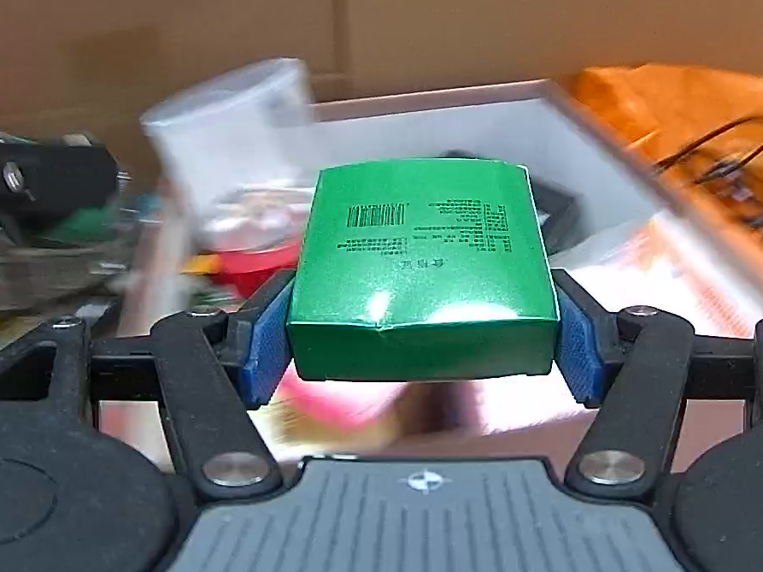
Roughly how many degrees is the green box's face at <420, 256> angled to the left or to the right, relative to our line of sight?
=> 5° left
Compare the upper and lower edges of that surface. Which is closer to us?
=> Lower
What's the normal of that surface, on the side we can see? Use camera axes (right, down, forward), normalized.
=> (-0.10, -0.68, -0.72)
